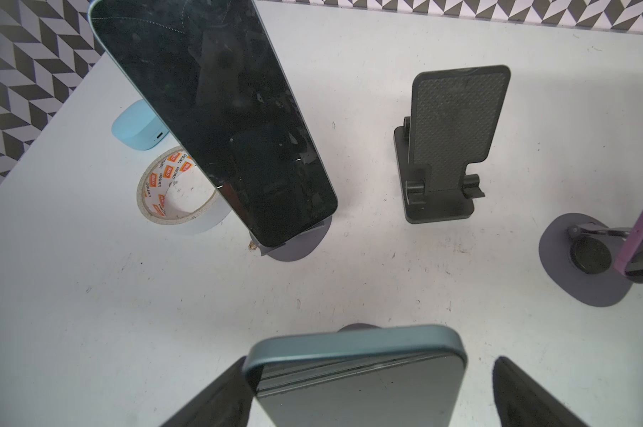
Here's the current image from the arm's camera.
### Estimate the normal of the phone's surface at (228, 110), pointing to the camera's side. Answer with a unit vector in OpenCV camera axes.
[0.31, 0.46, -0.83]

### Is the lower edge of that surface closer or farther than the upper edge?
Farther.

